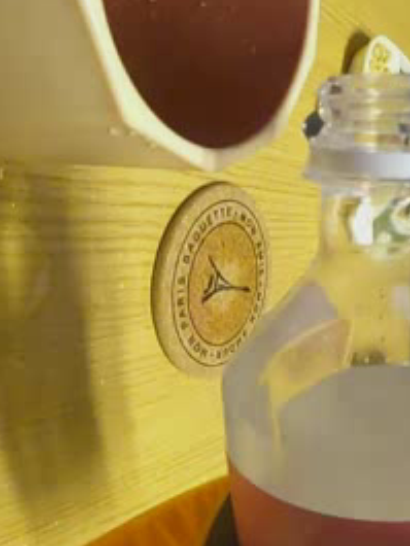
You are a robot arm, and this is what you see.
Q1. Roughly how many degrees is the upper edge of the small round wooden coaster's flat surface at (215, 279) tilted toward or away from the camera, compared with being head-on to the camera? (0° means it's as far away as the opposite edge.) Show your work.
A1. Normal (right, down, forward): x=0.80, y=0.04, z=-0.60
Result: 4 degrees toward the camera

